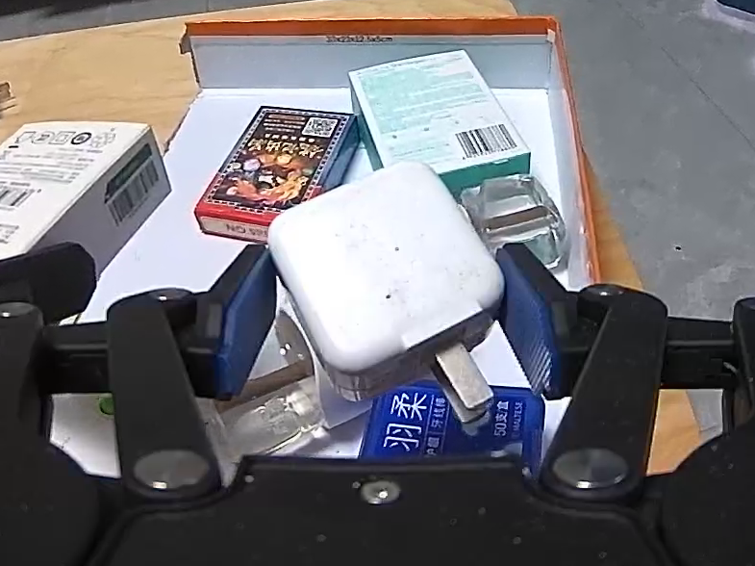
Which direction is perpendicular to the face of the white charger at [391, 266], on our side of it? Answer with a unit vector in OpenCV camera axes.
x=-0.03, y=-0.44, z=-0.90
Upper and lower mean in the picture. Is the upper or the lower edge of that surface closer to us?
Lower
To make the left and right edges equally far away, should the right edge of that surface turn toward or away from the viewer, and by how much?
Turn it 1° away from the viewer
